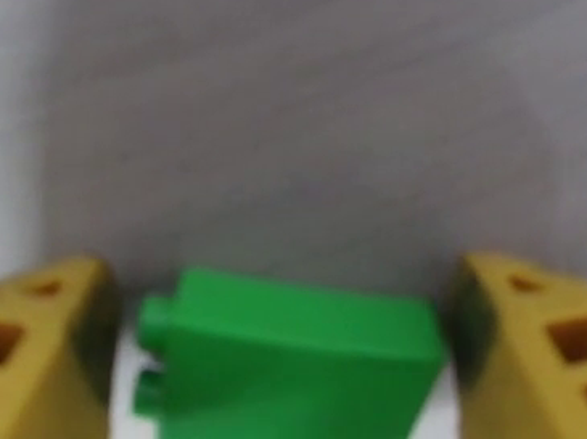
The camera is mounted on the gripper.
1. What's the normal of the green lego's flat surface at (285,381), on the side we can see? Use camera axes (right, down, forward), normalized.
[-0.02, 0.45, -0.89]
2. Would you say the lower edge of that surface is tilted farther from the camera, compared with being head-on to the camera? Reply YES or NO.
YES
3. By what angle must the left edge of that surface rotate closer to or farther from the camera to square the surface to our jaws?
Turn it closer to the camera by 1°.
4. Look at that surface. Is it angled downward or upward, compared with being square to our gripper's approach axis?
Up.
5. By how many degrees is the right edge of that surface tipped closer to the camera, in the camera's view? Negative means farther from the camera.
2
